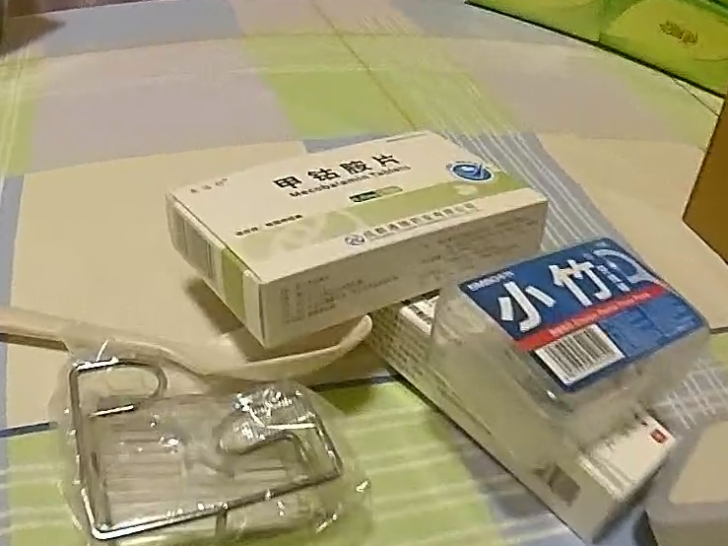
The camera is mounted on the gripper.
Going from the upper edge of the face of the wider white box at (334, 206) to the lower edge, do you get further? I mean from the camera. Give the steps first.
Normal (right, down, forward): [0.07, -0.83, -0.56]
Result: No.
